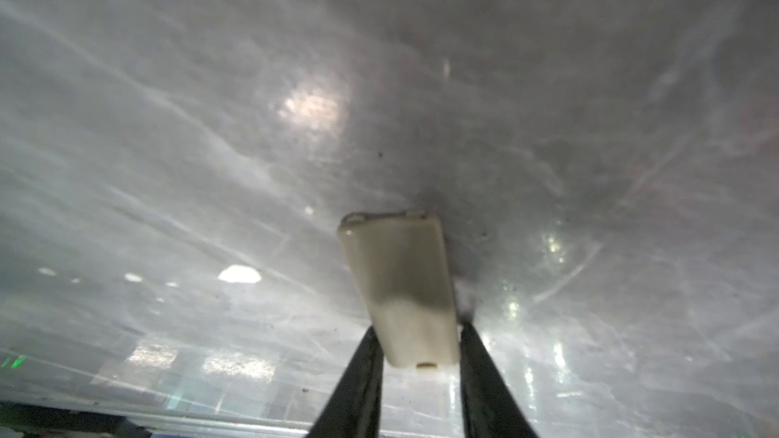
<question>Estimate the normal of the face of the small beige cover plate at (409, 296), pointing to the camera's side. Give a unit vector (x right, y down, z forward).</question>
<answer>[-0.08, 0.65, -0.76]</answer>
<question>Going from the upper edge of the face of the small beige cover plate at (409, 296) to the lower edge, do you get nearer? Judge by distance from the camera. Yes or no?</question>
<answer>no</answer>
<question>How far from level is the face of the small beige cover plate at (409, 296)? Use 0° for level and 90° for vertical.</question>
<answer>8 deg</answer>
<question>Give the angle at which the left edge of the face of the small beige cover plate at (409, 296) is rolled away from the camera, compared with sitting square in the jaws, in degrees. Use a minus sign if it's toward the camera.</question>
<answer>0</answer>
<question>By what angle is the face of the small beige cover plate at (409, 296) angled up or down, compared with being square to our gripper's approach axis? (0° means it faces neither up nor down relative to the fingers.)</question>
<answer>down by 6 deg</answer>
